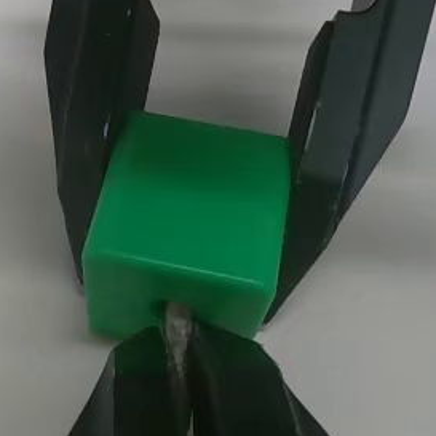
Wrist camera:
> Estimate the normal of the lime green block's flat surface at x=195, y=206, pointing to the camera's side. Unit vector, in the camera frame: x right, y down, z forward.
x=0.13, y=-0.59, z=-0.80
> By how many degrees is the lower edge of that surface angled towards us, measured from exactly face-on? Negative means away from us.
37
